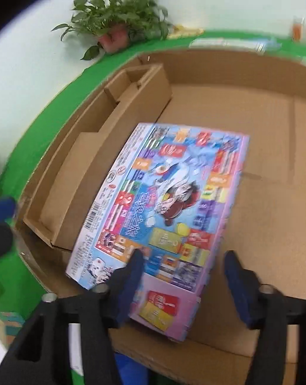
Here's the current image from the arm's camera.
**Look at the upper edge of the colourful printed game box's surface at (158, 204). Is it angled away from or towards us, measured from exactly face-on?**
Away

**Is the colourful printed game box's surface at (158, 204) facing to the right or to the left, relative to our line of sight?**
Left

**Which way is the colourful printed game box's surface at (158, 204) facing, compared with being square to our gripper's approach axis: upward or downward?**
Up

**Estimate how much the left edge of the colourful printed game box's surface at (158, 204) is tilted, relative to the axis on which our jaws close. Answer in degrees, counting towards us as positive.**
-13

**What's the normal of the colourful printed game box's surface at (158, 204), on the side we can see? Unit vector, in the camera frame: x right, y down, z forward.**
[-0.37, -0.43, -0.82]

